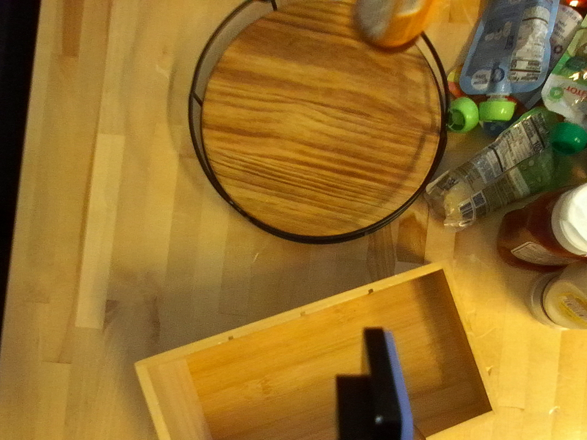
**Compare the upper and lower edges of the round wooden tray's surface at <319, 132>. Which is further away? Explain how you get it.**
Normal (right, down, forward): x=-0.07, y=-0.16, z=-0.98
Result: The upper edge

